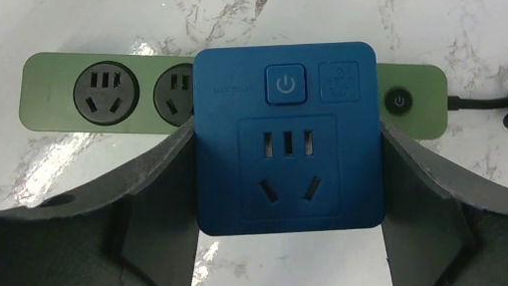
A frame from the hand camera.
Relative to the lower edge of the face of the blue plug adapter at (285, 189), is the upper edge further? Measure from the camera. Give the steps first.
Normal (right, down, forward): x=-0.11, y=0.09, z=-0.99
Result: nope
